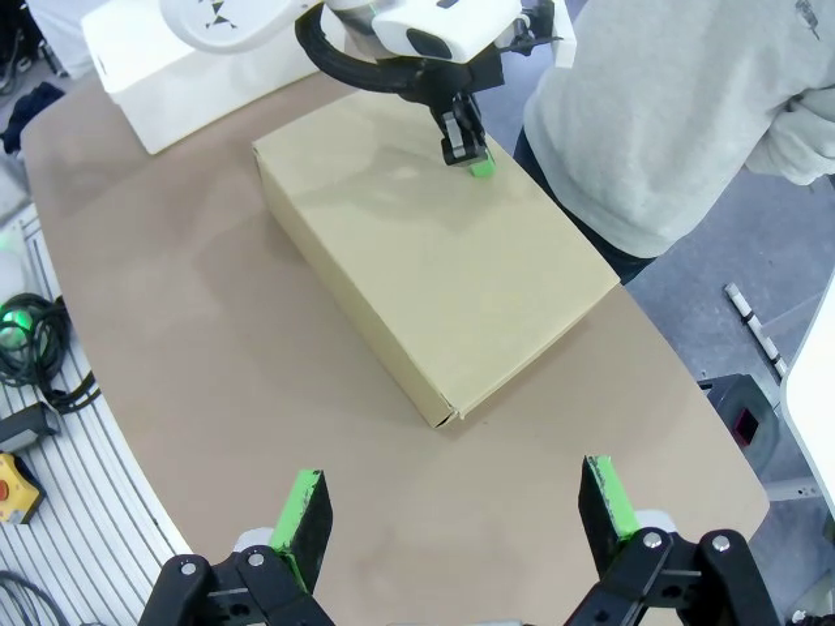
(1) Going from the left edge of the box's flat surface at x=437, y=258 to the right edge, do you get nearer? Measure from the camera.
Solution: Nope
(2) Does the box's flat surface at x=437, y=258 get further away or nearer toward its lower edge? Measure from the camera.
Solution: Nearer
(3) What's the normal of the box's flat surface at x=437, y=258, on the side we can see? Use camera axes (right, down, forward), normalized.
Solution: [0.10, -0.33, -0.94]
